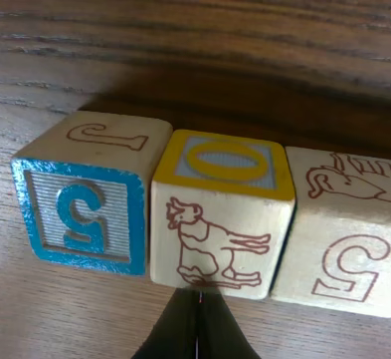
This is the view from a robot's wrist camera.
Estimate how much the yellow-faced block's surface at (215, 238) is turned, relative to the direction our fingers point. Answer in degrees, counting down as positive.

5

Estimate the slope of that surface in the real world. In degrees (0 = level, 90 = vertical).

1 deg

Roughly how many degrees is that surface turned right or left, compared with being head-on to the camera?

Left by 7 deg

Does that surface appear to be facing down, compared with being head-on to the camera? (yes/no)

Yes

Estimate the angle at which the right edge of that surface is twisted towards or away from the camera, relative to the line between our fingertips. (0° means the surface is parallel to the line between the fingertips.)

Towards the camera by 8 deg

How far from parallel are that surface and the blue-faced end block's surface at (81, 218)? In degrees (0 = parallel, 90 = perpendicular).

1 deg

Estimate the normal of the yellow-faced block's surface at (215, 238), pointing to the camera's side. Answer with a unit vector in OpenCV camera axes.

(-0.14, 0.48, -0.86)

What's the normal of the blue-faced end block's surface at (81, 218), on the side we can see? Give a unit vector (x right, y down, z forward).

(-0.15, 0.50, -0.86)

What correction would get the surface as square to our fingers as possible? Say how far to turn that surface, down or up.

Turn it up by 5 deg

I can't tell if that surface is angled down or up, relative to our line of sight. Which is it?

Down

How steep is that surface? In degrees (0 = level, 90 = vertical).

1 deg

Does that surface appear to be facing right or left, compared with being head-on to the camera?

Left

